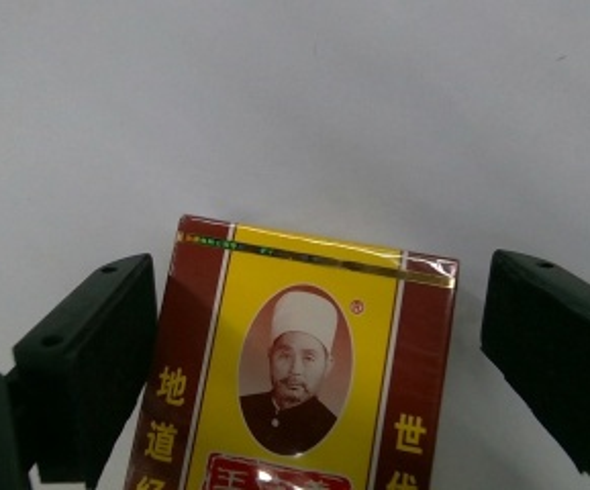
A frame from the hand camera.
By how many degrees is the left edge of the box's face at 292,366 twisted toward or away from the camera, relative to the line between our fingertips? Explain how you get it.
Normal (right, down, forward): [-0.05, -0.14, -0.99]
Line between the fingertips: [1.00, 0.01, 0.03]
Result: Away by 5°
